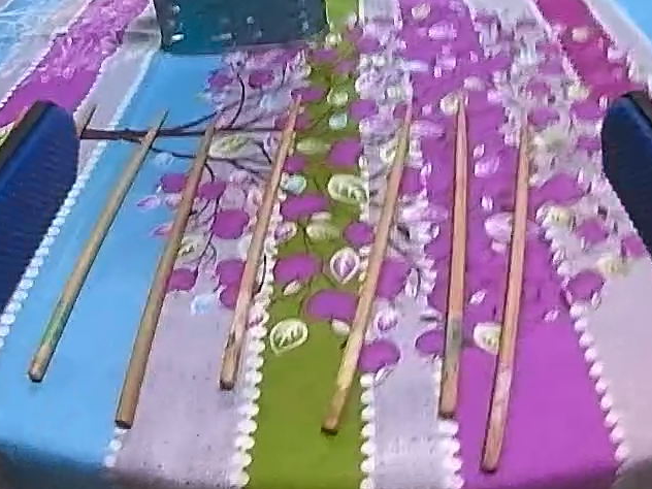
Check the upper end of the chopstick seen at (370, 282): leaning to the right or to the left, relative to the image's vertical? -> right
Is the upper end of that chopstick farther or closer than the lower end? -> farther
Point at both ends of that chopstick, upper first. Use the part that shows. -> (406, 126) and (330, 434)
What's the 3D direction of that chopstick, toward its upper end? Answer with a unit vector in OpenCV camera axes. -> x=0.23, y=-0.72, z=0.65
